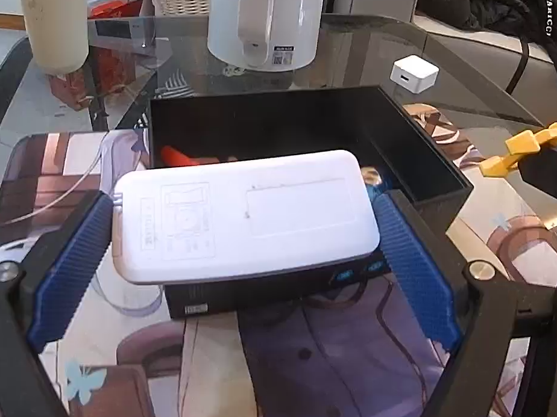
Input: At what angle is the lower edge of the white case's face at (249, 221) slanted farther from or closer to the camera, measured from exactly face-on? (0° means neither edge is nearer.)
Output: closer to the camera by 18°
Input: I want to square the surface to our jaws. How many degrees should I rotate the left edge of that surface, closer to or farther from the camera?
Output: 0°
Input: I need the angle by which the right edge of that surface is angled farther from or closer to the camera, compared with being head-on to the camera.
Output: farther from the camera by 2°
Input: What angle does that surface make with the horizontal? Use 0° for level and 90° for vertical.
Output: 21°
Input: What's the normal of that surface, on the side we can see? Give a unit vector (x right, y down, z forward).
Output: [0.10, -0.34, -0.94]
